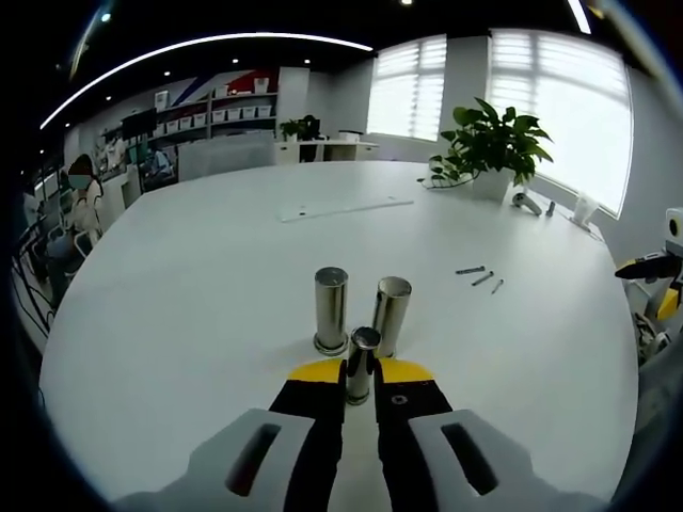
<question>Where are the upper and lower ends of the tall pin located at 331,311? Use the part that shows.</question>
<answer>332,267 and 331,355</answer>
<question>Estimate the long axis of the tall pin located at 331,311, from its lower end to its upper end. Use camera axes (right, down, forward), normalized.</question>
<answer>[0.04, -0.86, -0.51]</answer>
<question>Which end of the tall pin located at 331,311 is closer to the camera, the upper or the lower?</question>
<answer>The upper end.</answer>
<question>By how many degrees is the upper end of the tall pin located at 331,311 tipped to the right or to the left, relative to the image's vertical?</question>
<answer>0°.</answer>
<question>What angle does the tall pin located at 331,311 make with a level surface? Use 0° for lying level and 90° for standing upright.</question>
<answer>89°.</answer>
